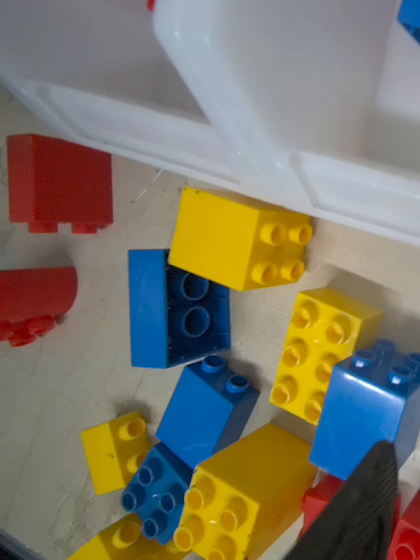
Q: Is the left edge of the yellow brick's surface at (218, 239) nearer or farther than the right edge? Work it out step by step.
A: Normal (right, down, forward): x=-0.74, y=0.09, z=-0.67
Result: farther
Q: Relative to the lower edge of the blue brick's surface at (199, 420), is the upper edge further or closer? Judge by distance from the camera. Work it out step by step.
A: Normal (right, down, forward): x=-0.73, y=0.08, z=-0.68
Result: closer
